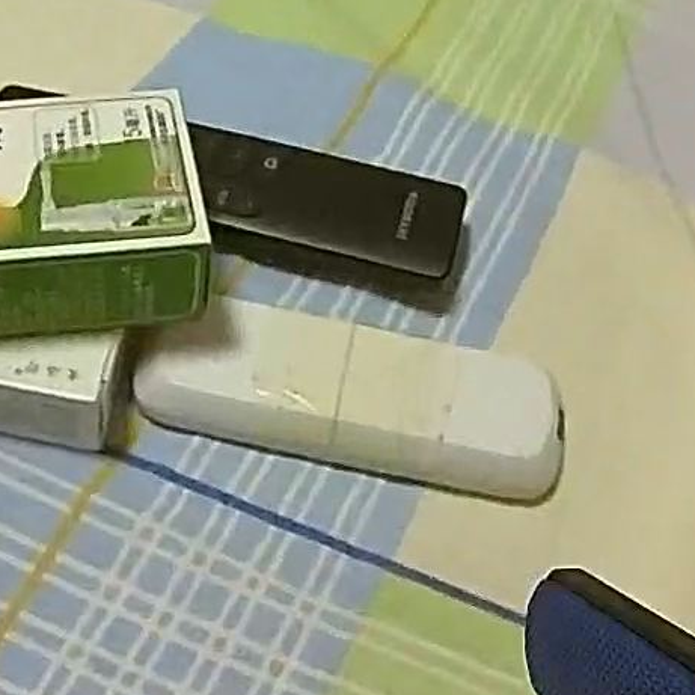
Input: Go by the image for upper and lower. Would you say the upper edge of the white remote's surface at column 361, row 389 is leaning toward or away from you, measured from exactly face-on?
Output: away
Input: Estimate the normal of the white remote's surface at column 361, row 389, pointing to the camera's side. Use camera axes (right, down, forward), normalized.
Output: [0.14, -0.57, -0.81]
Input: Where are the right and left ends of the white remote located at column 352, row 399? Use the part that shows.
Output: column 564, row 444 and column 139, row 353
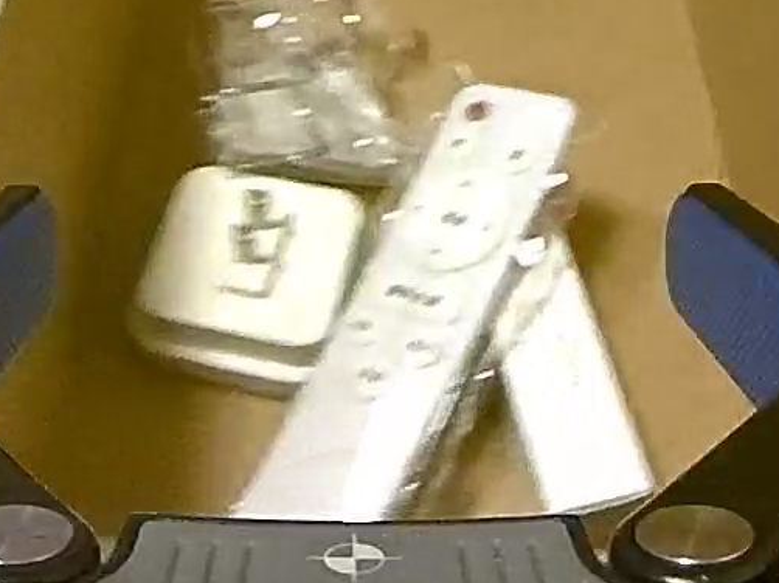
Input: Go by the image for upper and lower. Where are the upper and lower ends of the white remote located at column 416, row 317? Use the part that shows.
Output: column 532, row 82 and column 294, row 546
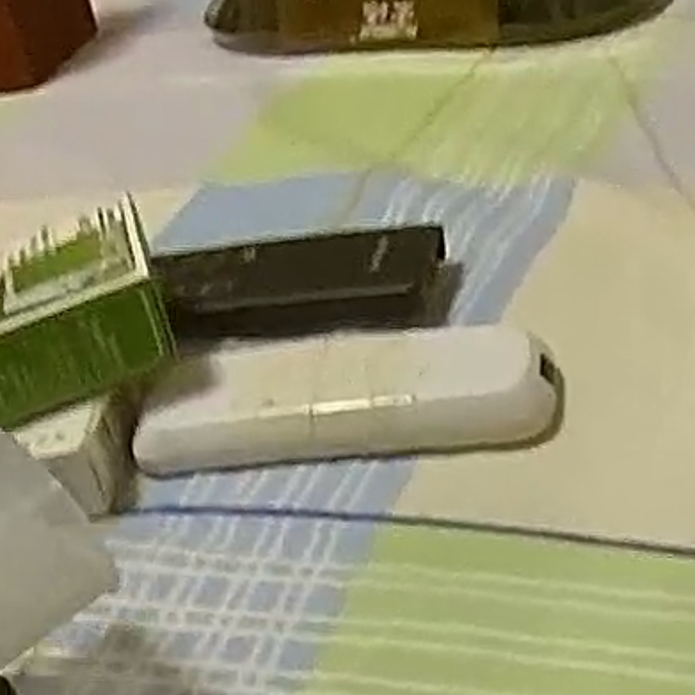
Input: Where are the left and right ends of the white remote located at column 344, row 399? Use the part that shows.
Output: column 130, row 430 and column 560, row 377
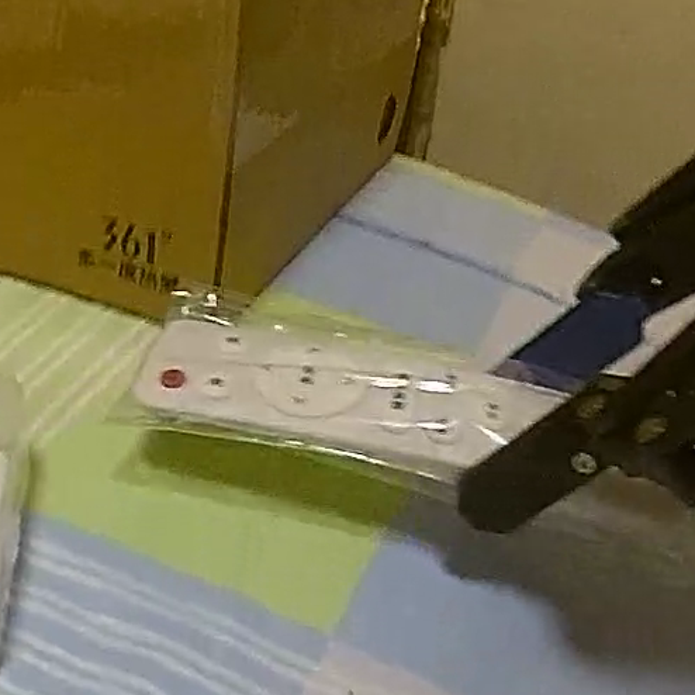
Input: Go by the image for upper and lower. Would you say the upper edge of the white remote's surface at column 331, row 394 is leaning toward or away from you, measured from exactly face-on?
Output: away
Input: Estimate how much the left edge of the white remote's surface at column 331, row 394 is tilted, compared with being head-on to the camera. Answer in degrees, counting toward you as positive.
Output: 2
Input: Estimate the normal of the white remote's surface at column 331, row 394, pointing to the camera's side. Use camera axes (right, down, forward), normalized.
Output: [0.03, -0.74, -0.67]
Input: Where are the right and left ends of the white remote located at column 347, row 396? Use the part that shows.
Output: column 554, row 441 and column 136, row 364
